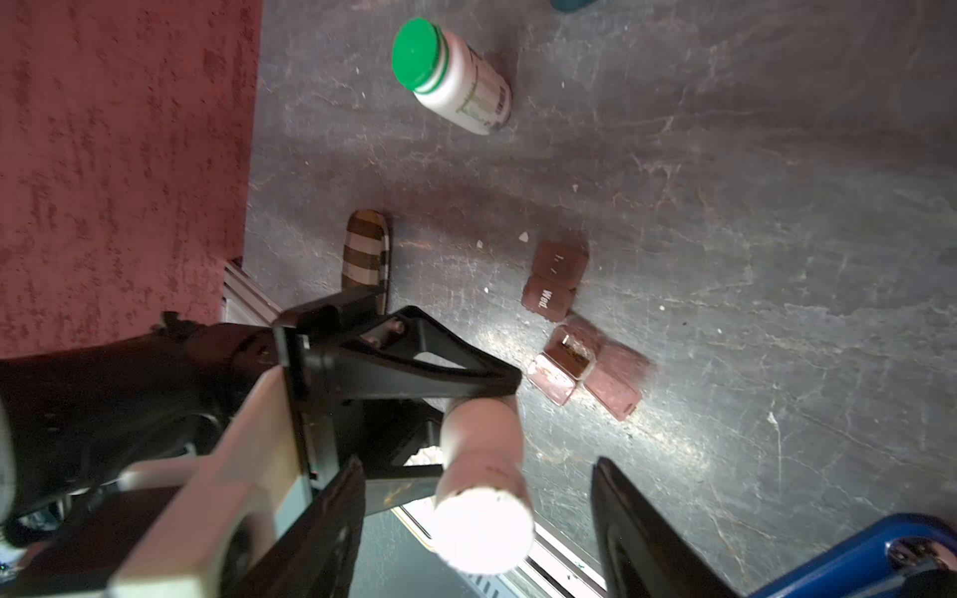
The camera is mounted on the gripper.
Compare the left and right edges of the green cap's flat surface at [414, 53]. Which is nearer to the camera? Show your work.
Normal (right, down, forward): x=-0.50, y=0.14, z=-0.85
Result: the right edge
